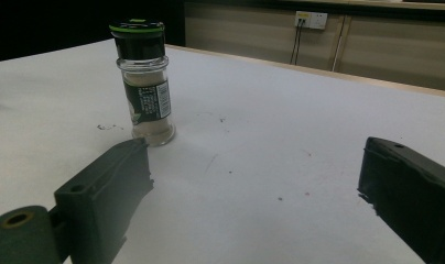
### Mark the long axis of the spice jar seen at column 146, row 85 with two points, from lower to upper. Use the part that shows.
column 157, row 145 and column 135, row 18

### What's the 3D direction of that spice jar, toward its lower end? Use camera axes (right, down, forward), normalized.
(0.01, 0.87, 0.49)

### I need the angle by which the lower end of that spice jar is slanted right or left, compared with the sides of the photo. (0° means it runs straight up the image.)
10° right

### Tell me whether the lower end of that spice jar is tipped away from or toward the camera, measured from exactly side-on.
Away

